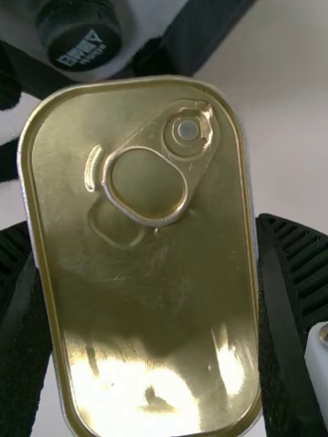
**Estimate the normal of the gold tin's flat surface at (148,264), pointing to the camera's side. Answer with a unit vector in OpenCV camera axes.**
x=0.01, y=0.09, z=-1.00

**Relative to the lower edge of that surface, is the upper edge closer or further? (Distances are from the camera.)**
closer

